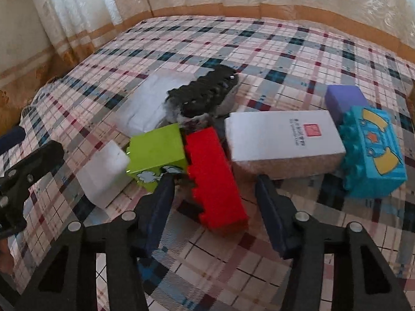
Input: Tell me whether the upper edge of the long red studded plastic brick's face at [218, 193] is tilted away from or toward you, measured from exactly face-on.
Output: Away
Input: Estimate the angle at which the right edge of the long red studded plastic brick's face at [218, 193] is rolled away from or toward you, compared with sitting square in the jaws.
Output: 7 deg toward
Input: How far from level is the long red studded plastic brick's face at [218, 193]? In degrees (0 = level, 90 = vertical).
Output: 2 deg
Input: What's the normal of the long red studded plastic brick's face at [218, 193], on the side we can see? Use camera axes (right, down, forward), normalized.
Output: x=-0.15, y=-0.53, z=-0.83
